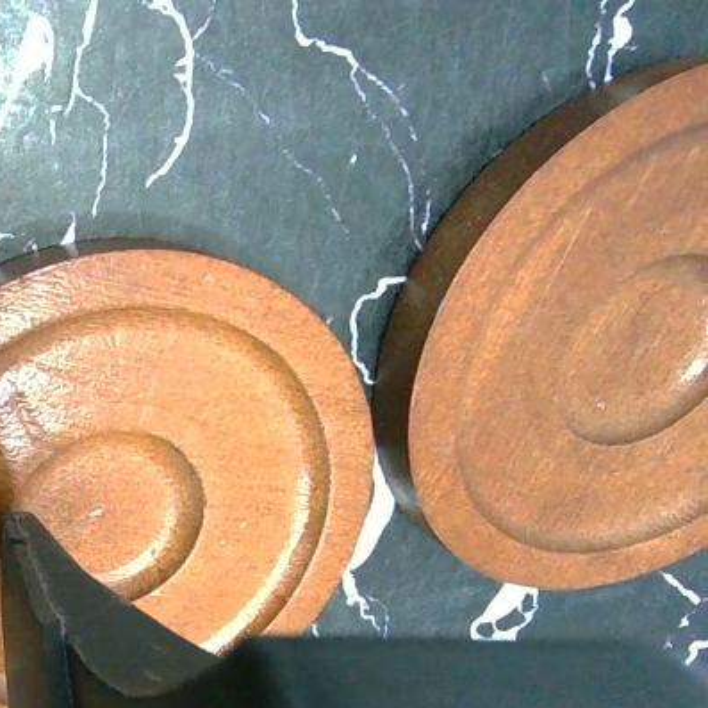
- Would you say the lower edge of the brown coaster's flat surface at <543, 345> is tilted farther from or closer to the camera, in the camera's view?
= farther
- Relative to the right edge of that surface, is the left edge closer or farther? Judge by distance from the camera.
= closer
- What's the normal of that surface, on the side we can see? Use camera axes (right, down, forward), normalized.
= [0.63, 0.29, -0.72]
